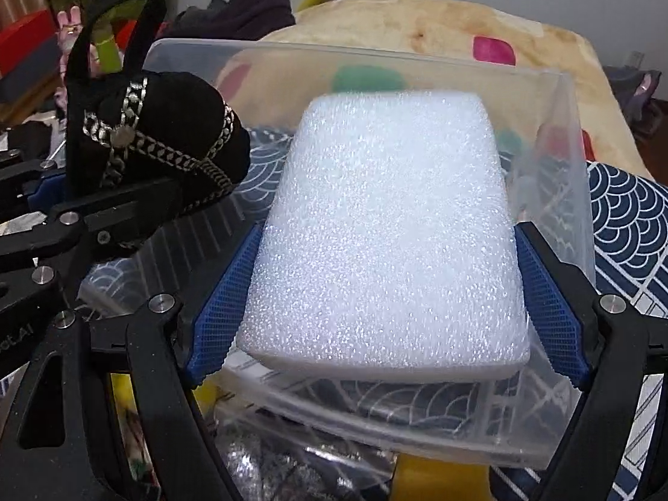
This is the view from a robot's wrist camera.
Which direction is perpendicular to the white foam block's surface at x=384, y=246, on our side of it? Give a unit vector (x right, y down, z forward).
(-0.22, -0.49, -0.84)
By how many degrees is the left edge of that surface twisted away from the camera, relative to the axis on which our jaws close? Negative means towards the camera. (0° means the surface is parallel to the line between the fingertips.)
7
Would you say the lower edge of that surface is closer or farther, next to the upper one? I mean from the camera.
Closer
